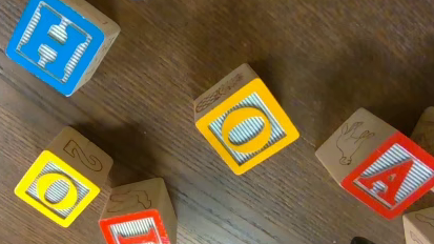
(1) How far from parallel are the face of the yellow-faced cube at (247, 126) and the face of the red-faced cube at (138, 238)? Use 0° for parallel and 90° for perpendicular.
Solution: 1°.
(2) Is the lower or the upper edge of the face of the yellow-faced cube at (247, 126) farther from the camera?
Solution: Lower.
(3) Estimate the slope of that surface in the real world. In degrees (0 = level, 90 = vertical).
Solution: 0°.
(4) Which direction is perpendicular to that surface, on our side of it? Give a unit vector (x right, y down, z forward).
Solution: x=0.07, y=0.33, z=-0.94
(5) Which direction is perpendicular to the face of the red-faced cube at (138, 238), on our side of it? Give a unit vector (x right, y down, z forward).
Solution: x=0.08, y=0.33, z=-0.94
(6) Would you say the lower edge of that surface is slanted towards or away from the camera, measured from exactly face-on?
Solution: Away.
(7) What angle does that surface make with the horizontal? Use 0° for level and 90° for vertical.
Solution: 1°.
